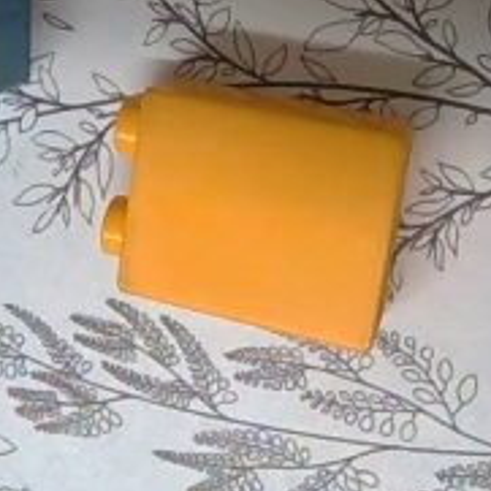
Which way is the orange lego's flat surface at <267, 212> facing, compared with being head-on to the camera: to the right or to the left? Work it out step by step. Normal (right, down, forward): x=-0.22, y=0.25, z=-0.94
Result: left
